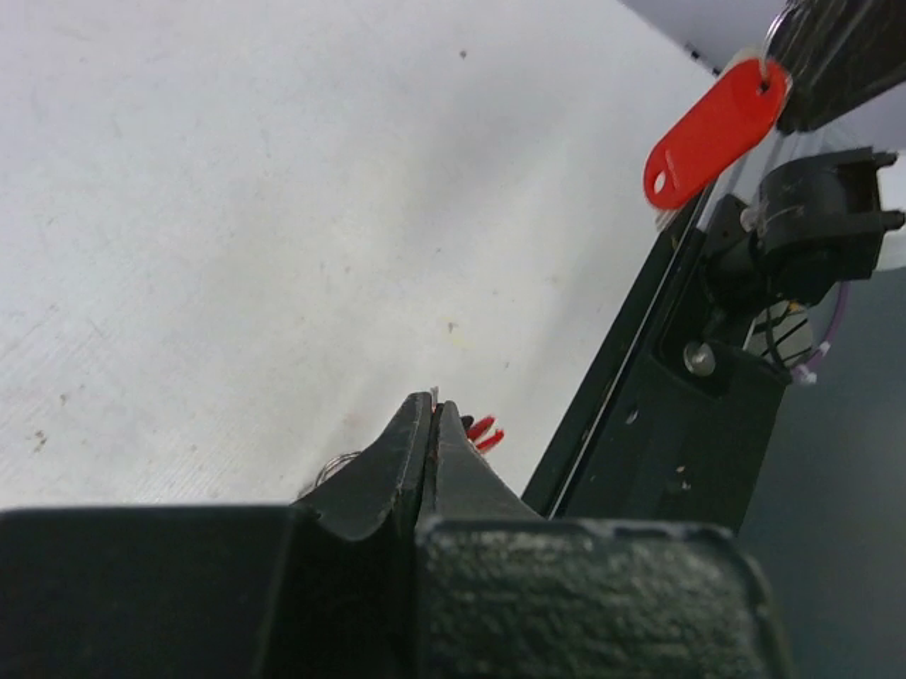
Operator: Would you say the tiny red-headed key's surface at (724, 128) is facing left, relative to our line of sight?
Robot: Yes
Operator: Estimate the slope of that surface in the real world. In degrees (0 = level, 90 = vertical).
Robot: 81°
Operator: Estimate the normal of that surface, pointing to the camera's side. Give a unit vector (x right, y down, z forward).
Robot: [-0.87, 0.11, -0.47]
